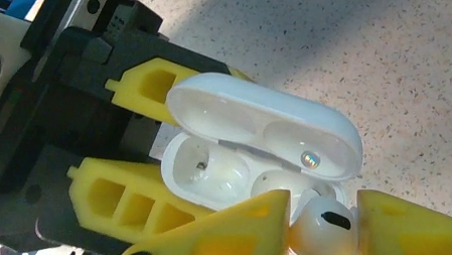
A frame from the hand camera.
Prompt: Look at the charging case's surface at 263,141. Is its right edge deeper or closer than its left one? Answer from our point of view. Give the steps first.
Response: Normal (right, down, forward): x=-0.45, y=0.67, z=-0.59
Result: Closer

